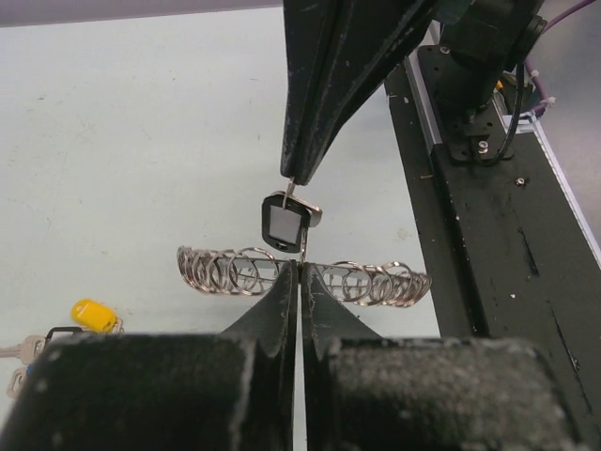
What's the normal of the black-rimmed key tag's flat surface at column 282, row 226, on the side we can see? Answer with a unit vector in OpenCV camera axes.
(-0.37, 0.66, -0.66)
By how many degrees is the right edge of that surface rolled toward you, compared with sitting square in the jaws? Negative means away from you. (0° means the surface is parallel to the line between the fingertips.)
21
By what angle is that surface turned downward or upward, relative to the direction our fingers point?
6° up
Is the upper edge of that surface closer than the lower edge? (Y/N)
Y
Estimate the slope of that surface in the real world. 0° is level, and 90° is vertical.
74°
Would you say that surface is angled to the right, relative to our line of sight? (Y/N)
N
